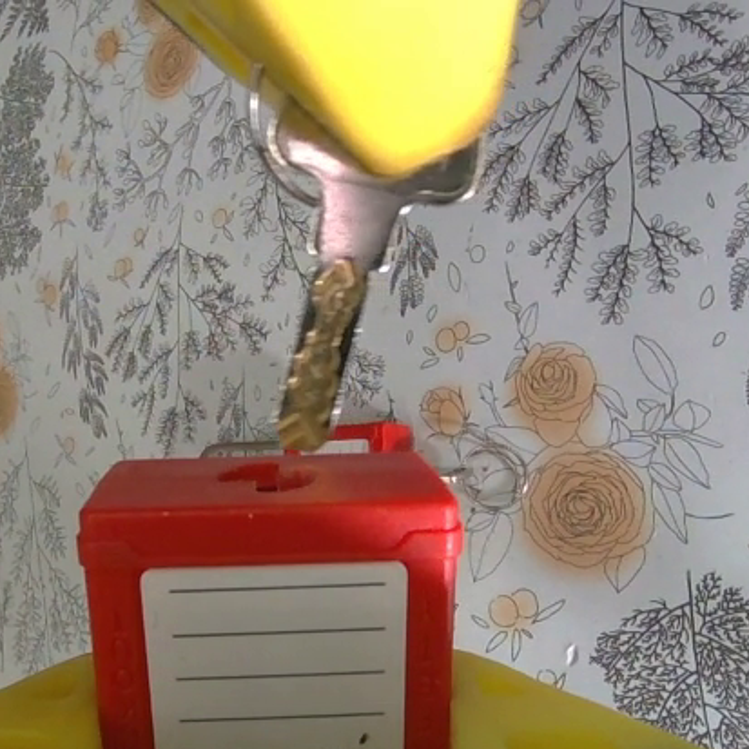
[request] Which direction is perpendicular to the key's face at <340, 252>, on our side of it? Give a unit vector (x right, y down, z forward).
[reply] x=0.11, y=0.01, z=-0.99
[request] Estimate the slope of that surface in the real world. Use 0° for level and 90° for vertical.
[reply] 36 degrees.
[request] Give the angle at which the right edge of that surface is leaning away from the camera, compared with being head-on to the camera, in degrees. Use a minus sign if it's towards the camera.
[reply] 3
